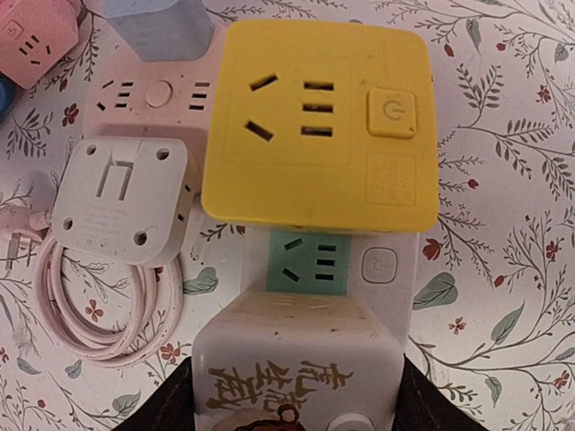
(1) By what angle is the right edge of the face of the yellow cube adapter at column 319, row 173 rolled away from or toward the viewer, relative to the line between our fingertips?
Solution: Toward by 2°
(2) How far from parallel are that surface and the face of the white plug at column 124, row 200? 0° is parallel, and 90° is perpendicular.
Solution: 12°
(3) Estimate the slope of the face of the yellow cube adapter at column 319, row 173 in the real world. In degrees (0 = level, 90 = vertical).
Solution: 1°
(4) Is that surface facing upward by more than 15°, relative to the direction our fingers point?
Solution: Yes
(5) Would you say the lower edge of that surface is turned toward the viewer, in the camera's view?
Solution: Yes
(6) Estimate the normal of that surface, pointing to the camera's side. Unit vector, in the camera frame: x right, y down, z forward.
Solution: (-0.04, -0.07, -1.00)
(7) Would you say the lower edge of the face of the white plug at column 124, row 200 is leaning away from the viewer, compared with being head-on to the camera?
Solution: No
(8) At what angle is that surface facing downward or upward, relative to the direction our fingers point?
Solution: Up by 41°
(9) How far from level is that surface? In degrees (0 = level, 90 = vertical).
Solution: 12°
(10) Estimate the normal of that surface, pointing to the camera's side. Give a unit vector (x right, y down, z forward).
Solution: (-0.01, -0.28, -0.96)
